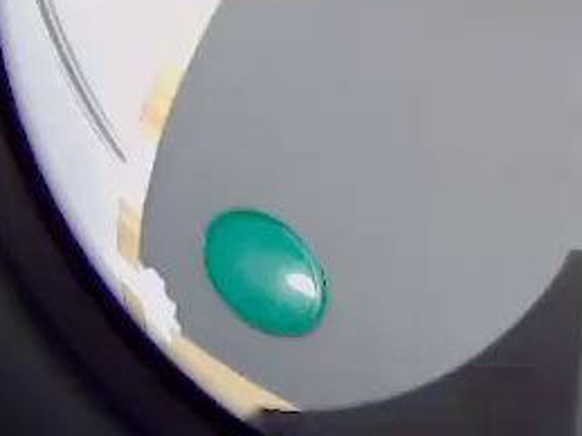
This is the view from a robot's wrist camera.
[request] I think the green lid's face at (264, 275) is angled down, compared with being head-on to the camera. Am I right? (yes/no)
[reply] No.
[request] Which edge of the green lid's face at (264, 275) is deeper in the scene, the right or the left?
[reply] The left edge.
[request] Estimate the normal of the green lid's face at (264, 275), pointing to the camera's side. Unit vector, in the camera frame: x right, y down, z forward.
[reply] x=-0.32, y=-0.45, z=-0.84
